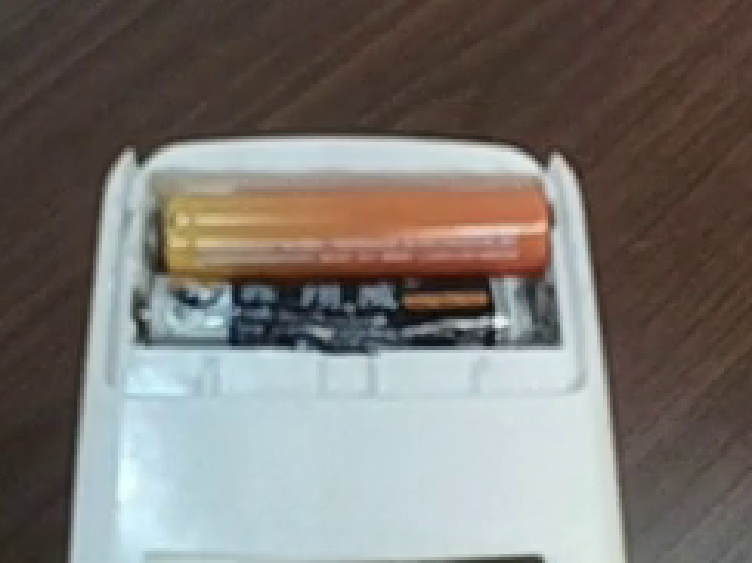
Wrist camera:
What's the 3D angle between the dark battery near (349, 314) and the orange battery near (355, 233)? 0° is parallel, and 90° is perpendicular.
1 deg

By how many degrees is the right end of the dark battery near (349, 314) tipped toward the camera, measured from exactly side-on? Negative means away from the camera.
-3

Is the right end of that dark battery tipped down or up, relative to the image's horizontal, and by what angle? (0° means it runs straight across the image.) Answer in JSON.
{"direction": "none", "degrees": 0}

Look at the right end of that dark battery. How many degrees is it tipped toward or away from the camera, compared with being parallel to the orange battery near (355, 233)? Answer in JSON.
{"direction": "away", "degrees": 1}

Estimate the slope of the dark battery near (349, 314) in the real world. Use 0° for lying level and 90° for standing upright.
18 deg

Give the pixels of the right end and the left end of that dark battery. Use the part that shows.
(552, 312) and (146, 313)

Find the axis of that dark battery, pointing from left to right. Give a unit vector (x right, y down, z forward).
x=1.00, y=0.00, z=0.07

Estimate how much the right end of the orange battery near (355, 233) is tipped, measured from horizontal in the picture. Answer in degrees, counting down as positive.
0

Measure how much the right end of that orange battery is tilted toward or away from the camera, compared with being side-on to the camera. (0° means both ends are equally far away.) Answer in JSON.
{"direction": "away", "degrees": 3}

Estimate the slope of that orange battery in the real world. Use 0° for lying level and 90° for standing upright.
18 deg

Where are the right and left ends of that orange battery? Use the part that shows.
(549, 231) and (162, 234)

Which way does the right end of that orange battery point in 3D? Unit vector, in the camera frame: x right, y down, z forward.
x=1.00, y=-0.01, z=0.06

